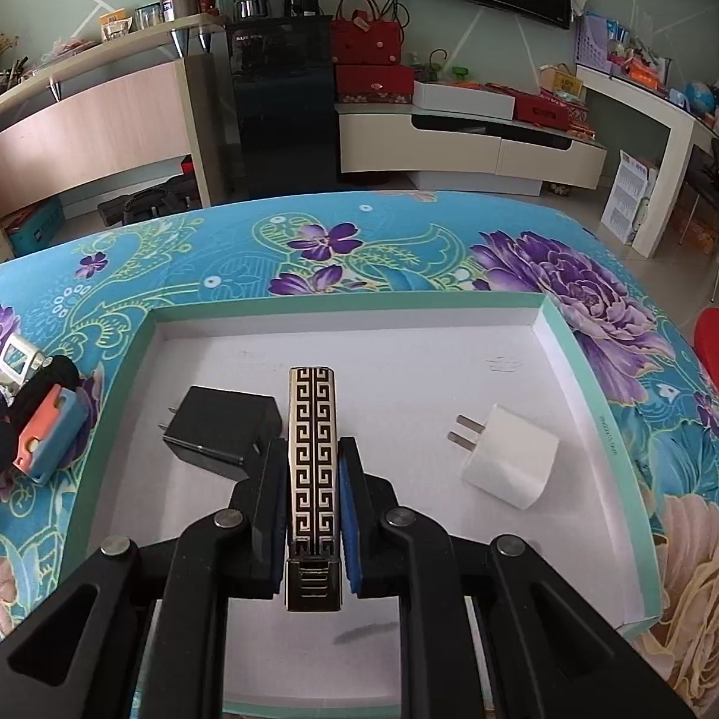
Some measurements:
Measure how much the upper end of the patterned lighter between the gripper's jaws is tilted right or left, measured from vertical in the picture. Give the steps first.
Ends: upper (309, 367); lower (317, 611)
Result: Left by 2 degrees.
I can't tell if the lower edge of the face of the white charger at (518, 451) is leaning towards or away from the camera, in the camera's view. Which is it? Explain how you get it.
Normal (right, down, forward): x=0.00, y=-0.64, z=-0.77
Result: Towards the camera.
